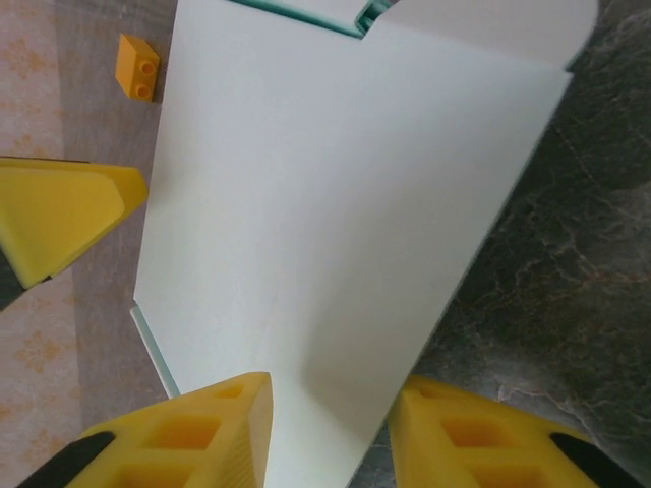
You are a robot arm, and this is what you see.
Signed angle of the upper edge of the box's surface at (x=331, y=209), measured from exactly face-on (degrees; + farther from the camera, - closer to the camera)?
0

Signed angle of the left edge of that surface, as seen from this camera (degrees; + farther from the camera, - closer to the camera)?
45

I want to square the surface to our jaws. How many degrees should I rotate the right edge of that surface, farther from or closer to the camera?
Turn it farther from the camera by 45 degrees.

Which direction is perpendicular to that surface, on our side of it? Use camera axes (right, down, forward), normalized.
x=-0.72, y=0.06, z=-0.69

